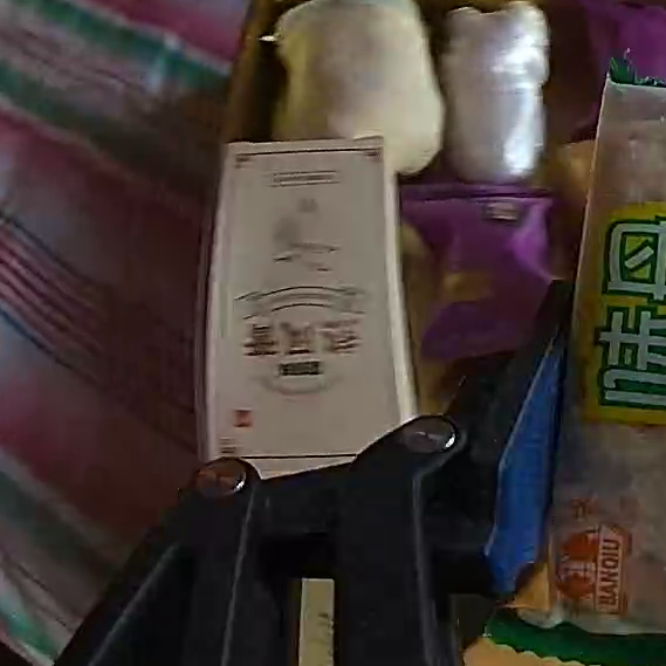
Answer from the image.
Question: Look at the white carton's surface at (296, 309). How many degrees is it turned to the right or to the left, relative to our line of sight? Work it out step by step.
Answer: Normal (right, down, forward): (-0.19, -0.39, -0.90)
Result: To the left by 15 degrees.

